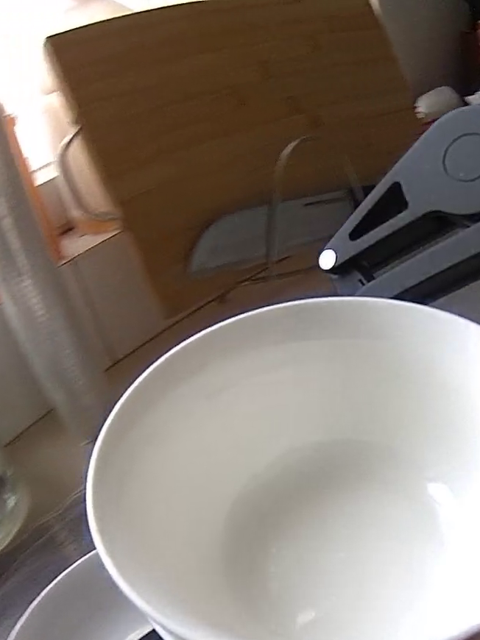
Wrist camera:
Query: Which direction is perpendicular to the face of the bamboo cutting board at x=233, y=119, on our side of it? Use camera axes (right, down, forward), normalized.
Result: [0.50, -0.07, -0.86]
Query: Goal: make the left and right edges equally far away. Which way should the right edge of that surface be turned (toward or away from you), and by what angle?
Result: turn it 32 degrees toward me
